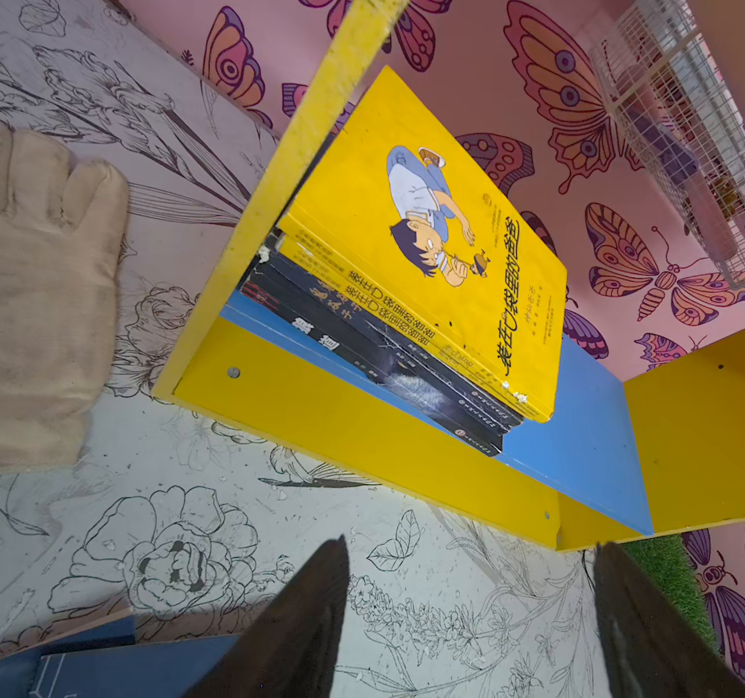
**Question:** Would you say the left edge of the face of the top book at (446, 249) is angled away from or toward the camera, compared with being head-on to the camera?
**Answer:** Toward the camera

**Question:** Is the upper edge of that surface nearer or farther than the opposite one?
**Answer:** Farther

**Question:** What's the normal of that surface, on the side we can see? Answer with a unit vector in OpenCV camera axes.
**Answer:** (0.51, -0.26, -0.82)

